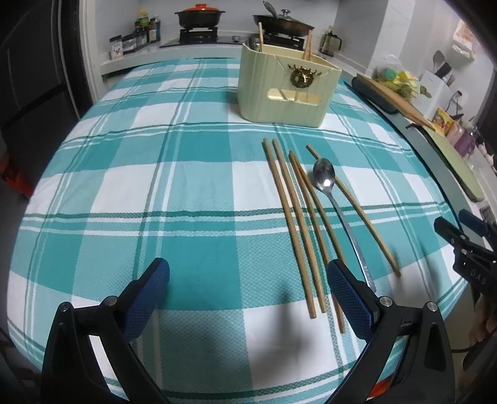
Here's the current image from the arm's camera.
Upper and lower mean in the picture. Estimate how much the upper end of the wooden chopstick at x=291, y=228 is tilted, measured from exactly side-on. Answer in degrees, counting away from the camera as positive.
31
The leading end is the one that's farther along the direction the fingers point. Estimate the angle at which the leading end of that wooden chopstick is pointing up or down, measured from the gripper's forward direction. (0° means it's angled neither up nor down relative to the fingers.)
up by 41 deg
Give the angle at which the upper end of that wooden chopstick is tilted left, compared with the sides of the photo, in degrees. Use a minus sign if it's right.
16
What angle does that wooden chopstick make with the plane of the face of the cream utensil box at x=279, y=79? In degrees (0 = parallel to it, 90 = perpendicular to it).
90 deg
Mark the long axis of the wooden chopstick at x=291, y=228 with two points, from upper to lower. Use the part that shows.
x=263, y=138 and x=313, y=318
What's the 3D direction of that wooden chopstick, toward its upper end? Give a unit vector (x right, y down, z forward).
x=-0.14, y=-0.81, z=0.57
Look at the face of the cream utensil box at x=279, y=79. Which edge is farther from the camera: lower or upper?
lower
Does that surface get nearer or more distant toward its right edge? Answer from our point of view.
more distant
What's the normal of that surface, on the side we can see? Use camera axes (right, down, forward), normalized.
x=0.14, y=0.81, z=-0.57
